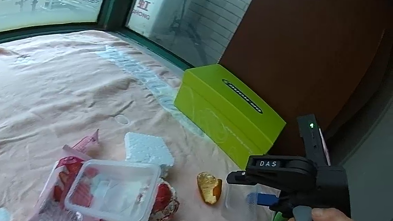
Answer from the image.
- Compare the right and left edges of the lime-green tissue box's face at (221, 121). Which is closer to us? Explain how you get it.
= Normal (right, down, forward): x=-0.54, y=0.24, z=-0.81
Result: Right.
